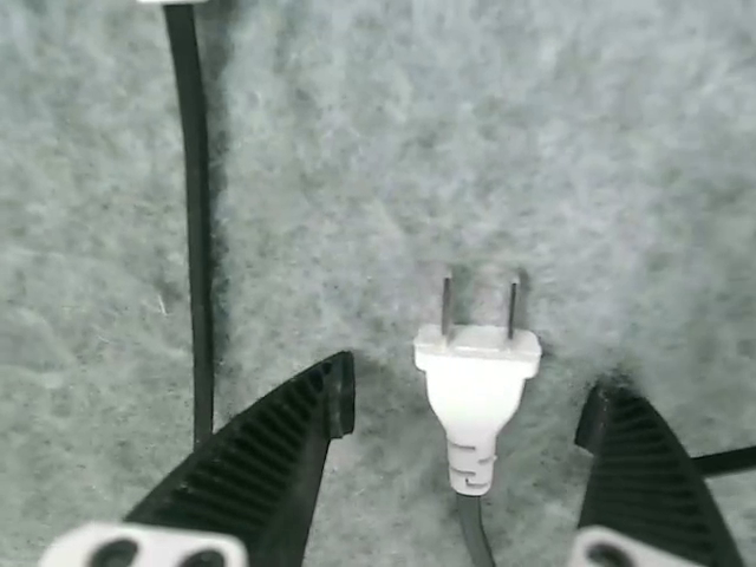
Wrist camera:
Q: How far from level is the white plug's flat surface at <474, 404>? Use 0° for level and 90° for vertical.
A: 1 deg
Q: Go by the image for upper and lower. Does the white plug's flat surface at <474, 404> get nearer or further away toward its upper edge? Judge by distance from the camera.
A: nearer
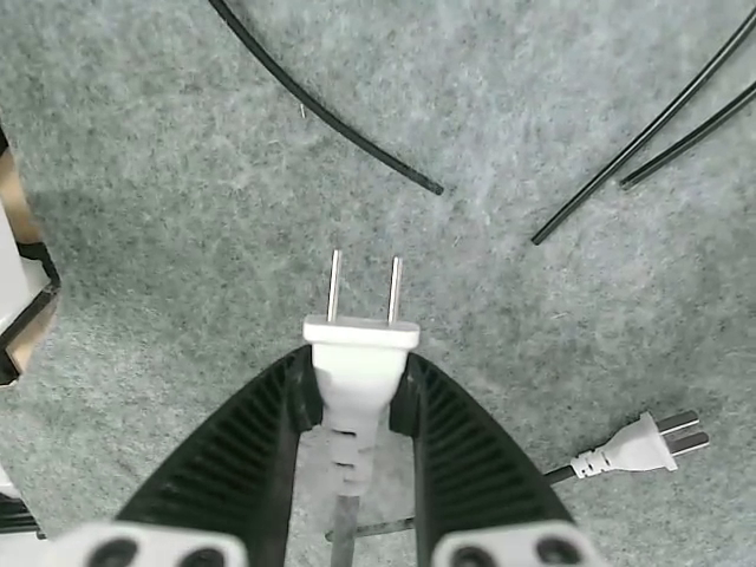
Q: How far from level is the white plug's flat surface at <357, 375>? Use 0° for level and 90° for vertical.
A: 16 deg
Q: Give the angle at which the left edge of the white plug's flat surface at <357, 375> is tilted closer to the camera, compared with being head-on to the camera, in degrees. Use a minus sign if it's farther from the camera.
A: -7
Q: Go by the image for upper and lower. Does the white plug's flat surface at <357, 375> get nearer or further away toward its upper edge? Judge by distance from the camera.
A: nearer
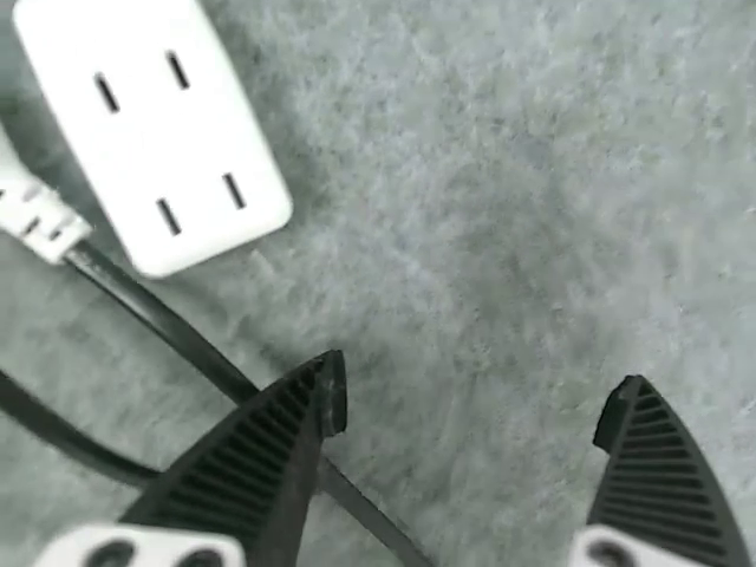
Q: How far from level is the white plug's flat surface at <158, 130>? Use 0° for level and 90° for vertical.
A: 7 deg
